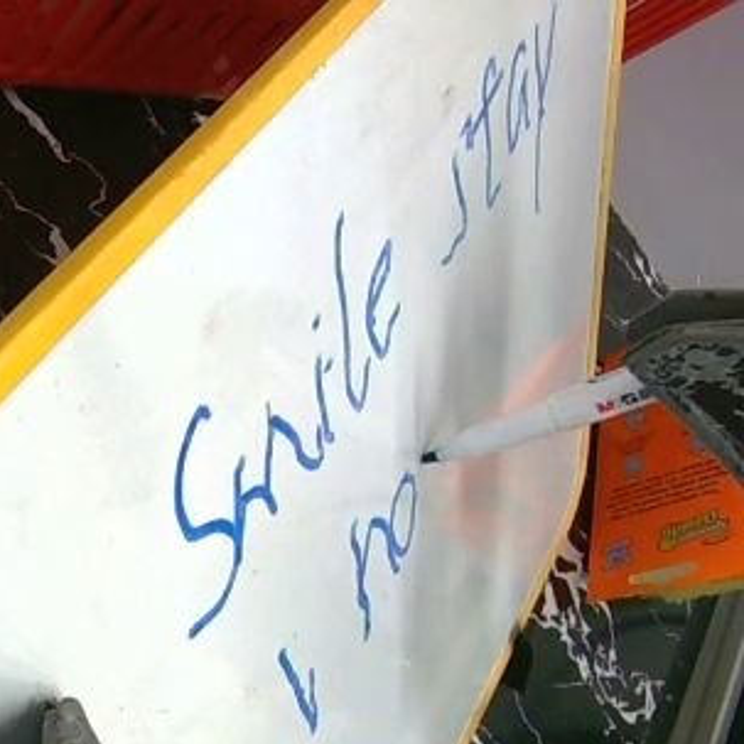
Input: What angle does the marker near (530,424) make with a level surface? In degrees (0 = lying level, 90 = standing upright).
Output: 86°
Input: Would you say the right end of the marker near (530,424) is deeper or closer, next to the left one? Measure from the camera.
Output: closer
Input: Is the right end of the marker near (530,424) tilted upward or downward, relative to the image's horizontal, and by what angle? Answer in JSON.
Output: {"direction": "up", "degrees": 19}
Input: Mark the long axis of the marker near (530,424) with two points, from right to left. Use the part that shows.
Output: (651,383) and (423,460)
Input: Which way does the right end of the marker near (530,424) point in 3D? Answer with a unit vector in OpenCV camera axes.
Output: [0.79, -0.34, -0.52]
